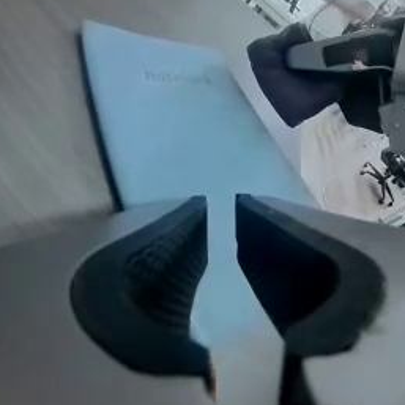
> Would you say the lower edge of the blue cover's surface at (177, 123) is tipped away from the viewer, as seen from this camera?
no
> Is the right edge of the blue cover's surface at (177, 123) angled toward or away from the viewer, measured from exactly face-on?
away
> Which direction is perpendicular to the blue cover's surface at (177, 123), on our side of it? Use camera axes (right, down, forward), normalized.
(0.55, -0.35, -0.76)
